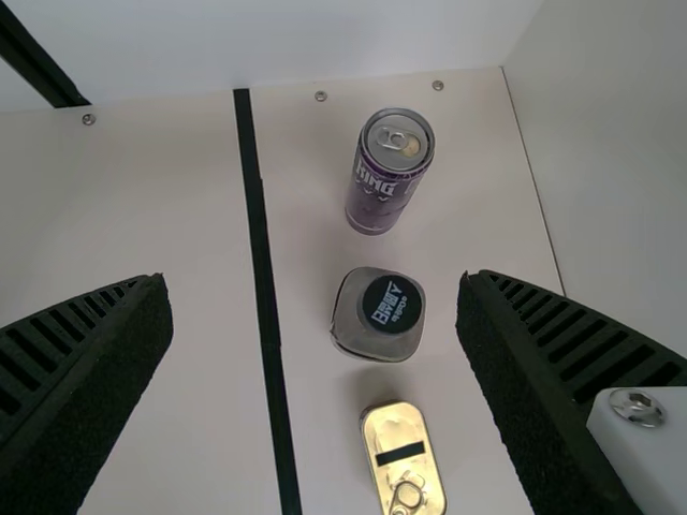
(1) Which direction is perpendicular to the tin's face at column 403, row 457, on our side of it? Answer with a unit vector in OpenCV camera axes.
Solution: [0.04, -0.23, -0.97]
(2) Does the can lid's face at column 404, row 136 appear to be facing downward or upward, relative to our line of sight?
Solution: Upward
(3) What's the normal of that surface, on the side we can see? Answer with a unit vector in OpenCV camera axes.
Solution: [0.07, -0.14, -0.99]
